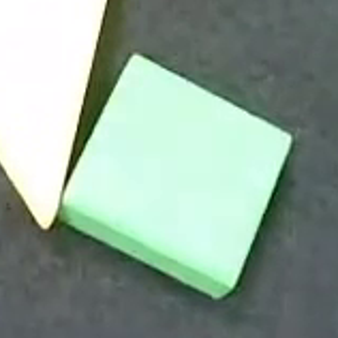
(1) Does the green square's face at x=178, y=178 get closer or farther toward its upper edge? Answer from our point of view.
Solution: Farther
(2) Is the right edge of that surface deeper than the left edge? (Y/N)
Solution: Y
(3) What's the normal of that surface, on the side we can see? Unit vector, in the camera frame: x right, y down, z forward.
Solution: (0.31, -0.40, -0.86)
